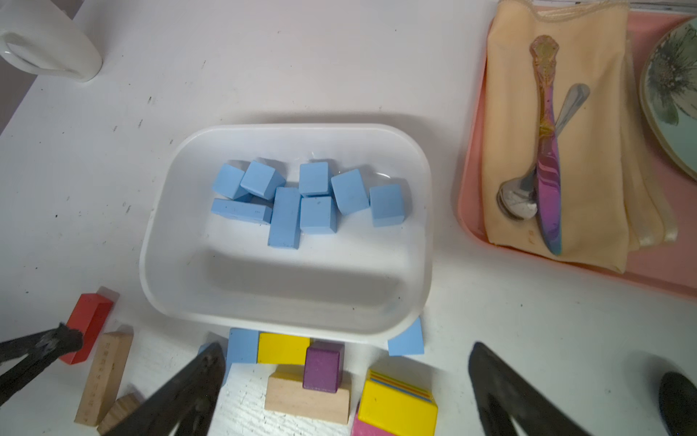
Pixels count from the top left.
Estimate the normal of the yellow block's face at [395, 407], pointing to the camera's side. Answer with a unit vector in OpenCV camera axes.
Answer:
[-0.14, -0.23, -0.96]
